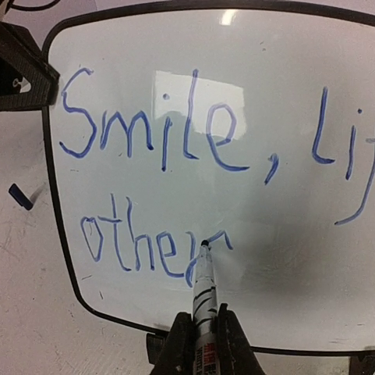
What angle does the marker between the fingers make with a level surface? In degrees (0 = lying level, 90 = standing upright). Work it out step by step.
Ends: upper (203,240); lower (207,374)
Axis, lower to upper (right, down, forward): (0.05, -0.29, 0.96)
Up: (-0.12, -0.62, -0.78)
Result: 35 degrees

